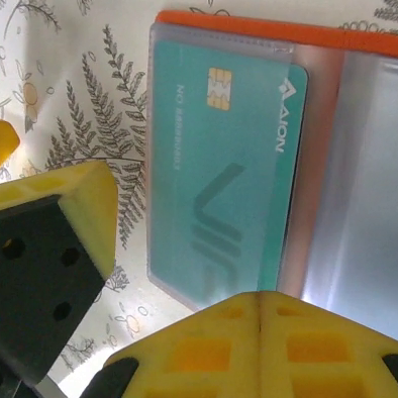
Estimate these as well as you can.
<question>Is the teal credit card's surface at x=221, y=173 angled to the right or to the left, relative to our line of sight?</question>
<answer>to the left</answer>
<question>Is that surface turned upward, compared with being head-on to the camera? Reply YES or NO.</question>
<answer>NO</answer>
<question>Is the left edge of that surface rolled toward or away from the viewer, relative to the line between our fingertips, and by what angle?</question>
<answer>36 degrees away from the viewer</answer>
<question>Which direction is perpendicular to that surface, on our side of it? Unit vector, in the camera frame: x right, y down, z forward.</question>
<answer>(-0.68, 0.29, -0.67)</answer>
